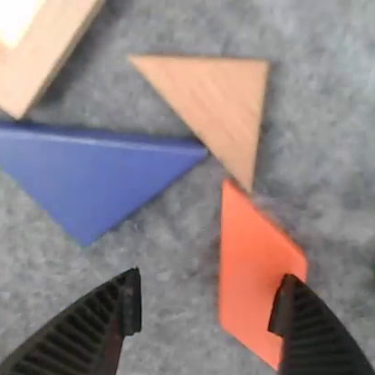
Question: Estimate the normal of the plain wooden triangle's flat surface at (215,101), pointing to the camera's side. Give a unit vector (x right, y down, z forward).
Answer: [-0.10, 0.36, -0.93]

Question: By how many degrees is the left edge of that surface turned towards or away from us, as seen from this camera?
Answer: 2 degrees away.

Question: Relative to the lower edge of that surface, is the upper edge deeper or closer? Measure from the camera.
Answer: Closer.

